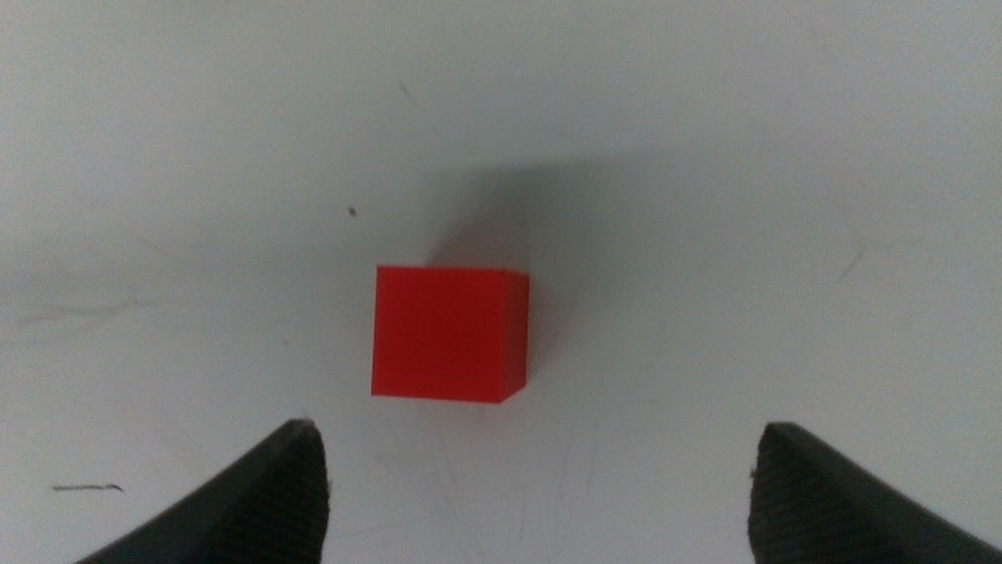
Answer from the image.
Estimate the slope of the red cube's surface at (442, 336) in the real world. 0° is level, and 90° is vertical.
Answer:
1 degree.
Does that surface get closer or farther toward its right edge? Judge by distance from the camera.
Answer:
Closer.
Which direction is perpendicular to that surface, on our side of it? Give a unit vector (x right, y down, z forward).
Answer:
[-0.20, -0.03, -0.98]
